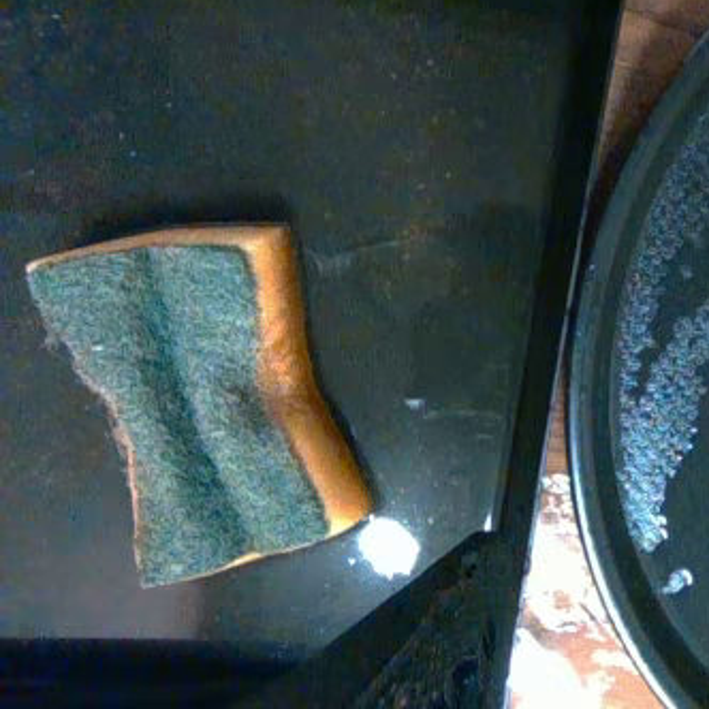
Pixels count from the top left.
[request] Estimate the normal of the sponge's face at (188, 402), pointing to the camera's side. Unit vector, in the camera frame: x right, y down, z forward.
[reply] (-0.14, 0.14, -0.98)
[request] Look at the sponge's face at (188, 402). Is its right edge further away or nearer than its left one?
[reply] nearer
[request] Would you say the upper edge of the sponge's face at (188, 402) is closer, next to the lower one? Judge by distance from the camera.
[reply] yes
